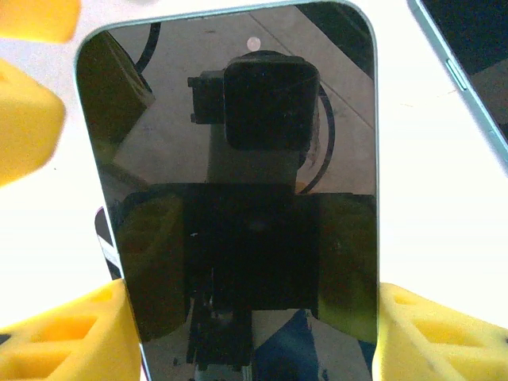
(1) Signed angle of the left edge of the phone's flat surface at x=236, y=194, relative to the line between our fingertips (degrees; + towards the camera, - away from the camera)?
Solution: 1
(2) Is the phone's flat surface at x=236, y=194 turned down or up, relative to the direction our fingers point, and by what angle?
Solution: 13° up
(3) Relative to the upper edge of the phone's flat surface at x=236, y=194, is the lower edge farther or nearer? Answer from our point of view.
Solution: farther
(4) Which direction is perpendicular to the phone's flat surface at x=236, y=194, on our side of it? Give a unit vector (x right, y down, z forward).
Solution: x=0.01, y=0.24, z=-0.97
